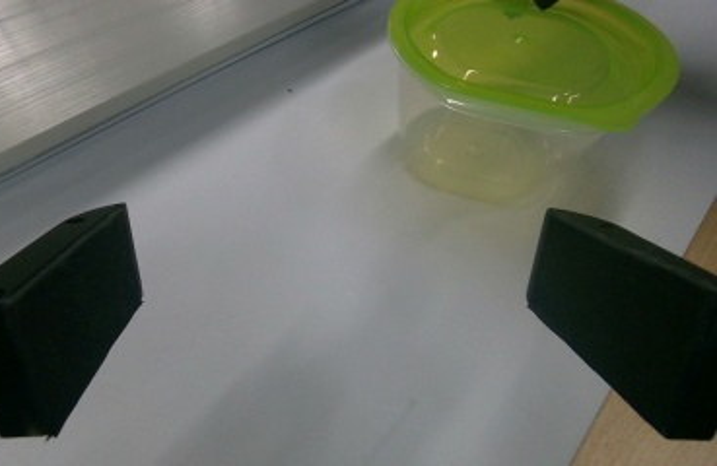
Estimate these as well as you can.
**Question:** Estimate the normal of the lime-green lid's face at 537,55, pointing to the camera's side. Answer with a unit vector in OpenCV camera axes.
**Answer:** [0.12, -0.54, -0.83]

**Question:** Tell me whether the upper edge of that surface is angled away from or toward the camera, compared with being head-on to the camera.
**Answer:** Away

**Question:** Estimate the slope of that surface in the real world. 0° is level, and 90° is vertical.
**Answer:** 4°

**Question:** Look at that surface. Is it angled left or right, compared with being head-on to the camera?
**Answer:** Right

